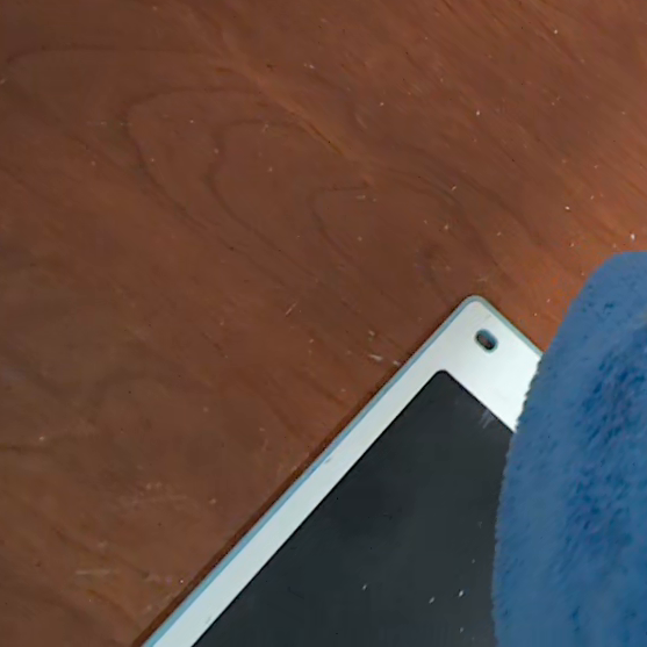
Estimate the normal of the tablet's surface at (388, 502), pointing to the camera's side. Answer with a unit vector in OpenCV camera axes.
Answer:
x=0.08, y=-0.21, z=-0.98
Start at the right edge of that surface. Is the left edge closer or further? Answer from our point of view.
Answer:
Closer
